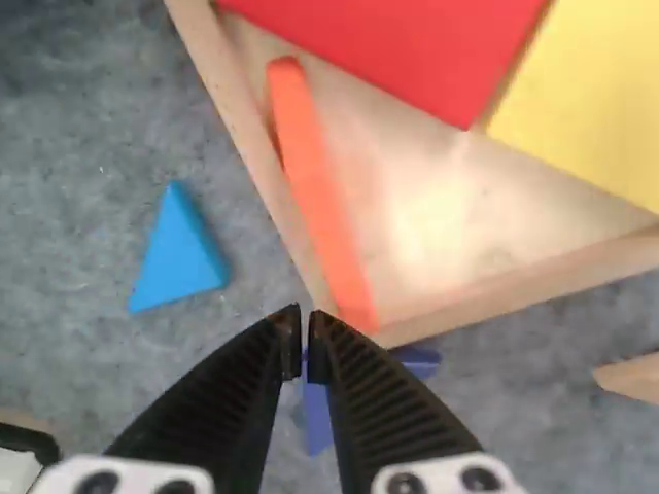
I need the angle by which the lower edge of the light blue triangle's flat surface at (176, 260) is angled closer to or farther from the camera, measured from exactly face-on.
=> Farther from the camera by 28°
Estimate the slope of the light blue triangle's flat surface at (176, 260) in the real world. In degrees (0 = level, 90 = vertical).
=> 3°
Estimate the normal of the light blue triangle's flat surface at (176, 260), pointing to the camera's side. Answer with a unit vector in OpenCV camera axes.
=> x=0.00, y=0.42, z=-0.91
